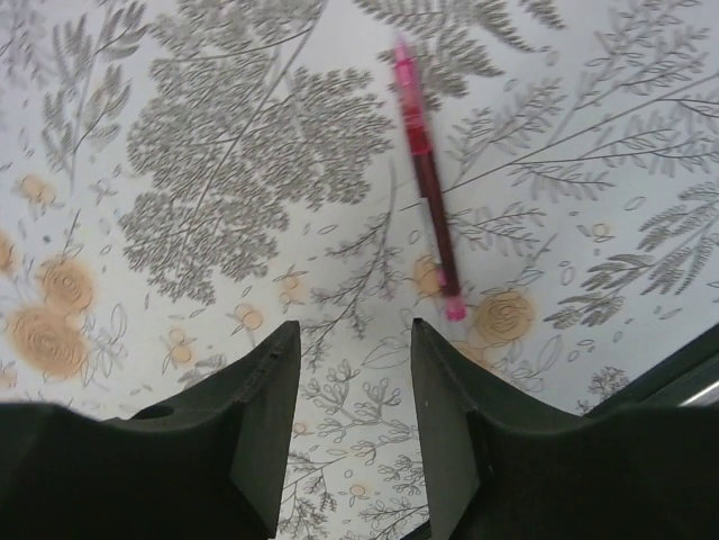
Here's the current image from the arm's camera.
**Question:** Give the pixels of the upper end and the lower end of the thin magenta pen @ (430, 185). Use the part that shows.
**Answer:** (395, 38) and (460, 320)

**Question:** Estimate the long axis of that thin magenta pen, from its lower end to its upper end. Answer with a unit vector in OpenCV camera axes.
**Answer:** [-0.28, -0.89, -0.35]

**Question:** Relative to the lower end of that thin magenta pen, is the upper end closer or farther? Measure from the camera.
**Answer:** closer

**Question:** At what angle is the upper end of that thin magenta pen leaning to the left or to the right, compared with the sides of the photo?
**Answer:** to the left by 13°

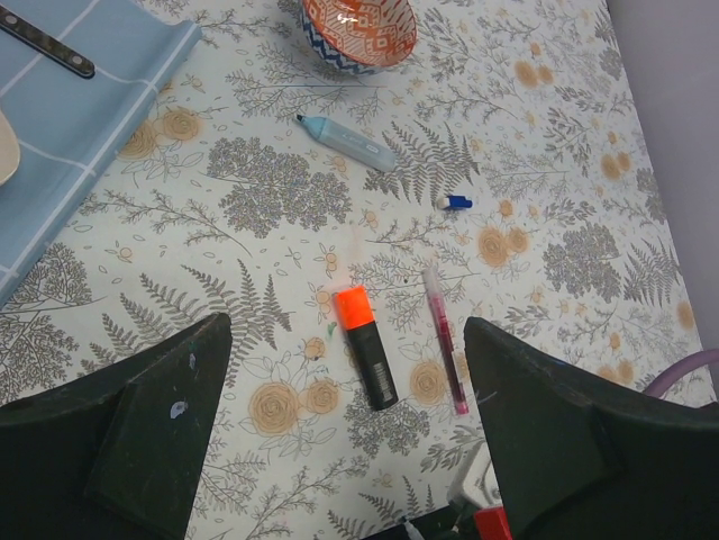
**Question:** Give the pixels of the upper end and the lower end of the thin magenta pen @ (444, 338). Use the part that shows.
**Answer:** (428, 266) and (461, 414)

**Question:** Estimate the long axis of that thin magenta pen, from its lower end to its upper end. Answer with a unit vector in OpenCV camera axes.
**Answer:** [-0.20, -0.97, 0.11]

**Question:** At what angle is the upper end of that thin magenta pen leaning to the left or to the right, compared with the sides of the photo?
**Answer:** to the left by 12°

